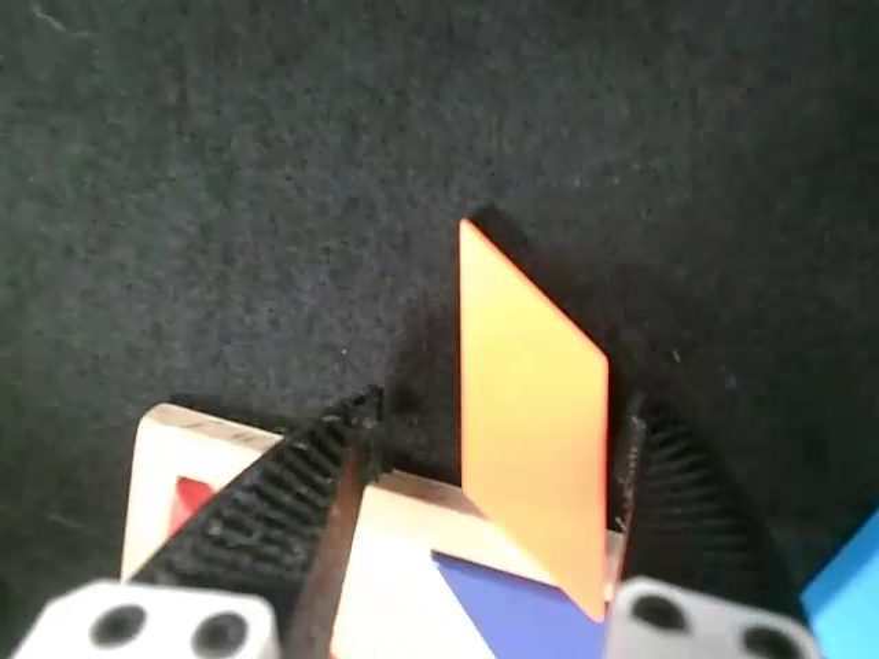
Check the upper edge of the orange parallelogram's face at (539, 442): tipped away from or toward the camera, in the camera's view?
Toward the camera
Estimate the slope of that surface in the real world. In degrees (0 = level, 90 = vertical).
5°
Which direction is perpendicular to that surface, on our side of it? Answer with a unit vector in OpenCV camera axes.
(-0.18, 0.26, -0.95)
